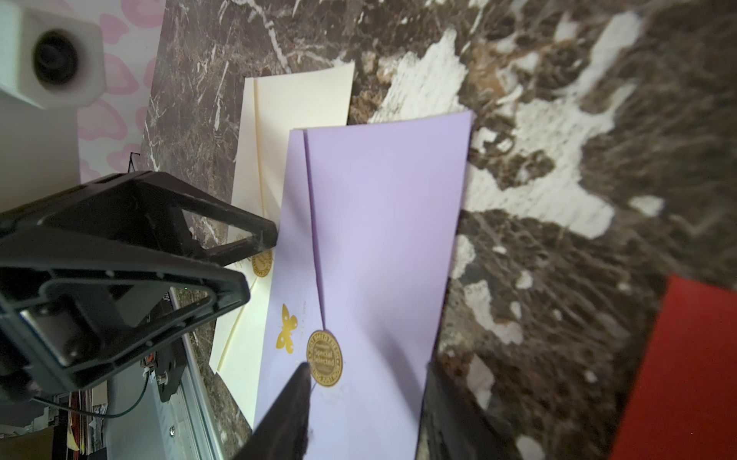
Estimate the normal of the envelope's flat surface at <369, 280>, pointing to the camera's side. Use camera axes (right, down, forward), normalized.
x=-0.61, y=-0.03, z=-0.80

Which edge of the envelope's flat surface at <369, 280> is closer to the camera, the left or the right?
the right edge

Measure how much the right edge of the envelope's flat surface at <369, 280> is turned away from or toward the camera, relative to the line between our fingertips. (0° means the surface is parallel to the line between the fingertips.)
toward the camera by 38 degrees

